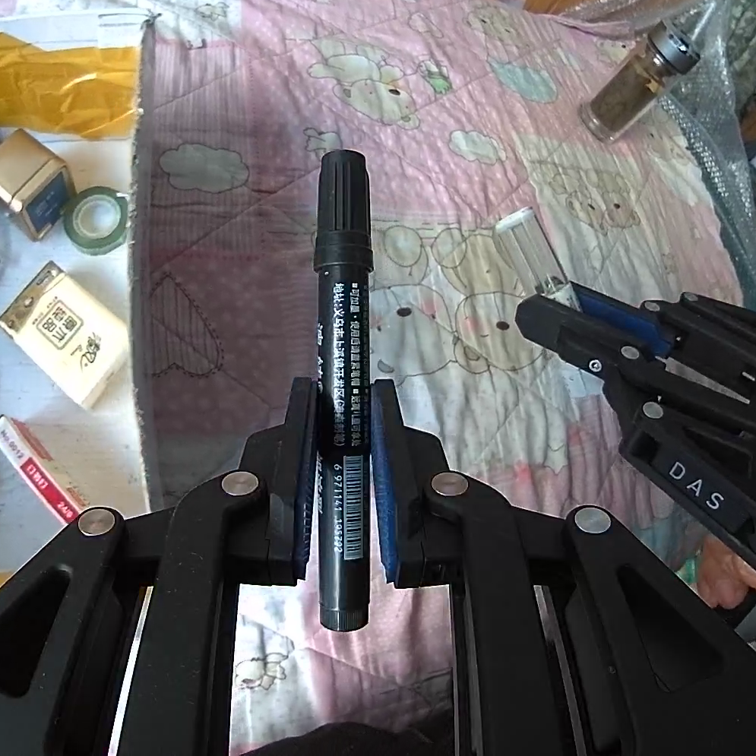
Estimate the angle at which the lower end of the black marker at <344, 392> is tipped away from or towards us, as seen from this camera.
Away from us by 3 deg
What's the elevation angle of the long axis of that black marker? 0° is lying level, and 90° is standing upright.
12 deg
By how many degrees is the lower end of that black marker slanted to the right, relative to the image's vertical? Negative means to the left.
1
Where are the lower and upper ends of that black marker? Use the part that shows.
<346, 632> and <341, 150>
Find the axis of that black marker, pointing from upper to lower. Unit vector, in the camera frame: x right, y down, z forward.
(0.02, 1.00, 0.01)
